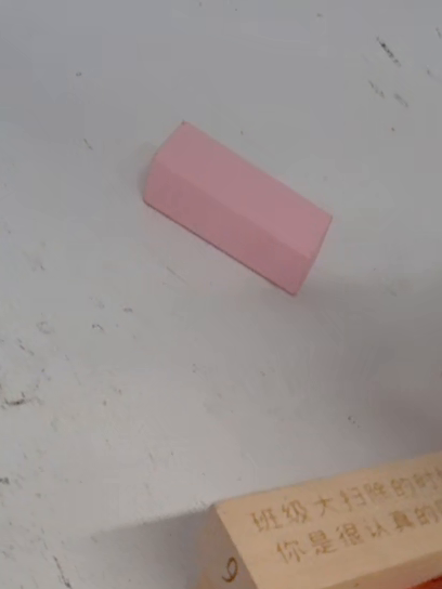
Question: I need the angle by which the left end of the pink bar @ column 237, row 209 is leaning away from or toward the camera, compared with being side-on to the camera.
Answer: Away by 11 degrees

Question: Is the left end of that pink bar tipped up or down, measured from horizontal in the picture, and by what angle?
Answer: Up by 34 degrees

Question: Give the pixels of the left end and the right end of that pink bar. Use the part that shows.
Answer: column 155, row 152 and column 314, row 261

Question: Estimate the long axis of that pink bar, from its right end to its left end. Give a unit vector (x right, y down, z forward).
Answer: (-0.87, -0.47, 0.17)

